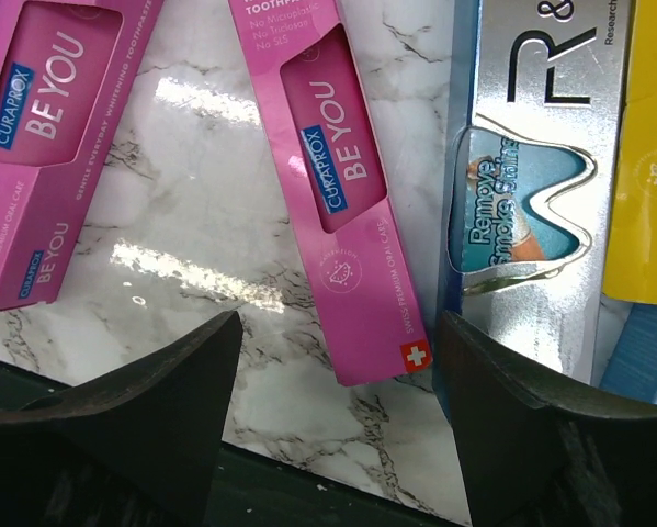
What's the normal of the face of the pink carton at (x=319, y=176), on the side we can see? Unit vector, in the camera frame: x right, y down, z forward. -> (-0.11, 0.06, -0.99)
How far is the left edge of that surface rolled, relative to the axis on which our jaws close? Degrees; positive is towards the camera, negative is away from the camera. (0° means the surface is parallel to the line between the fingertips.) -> -3
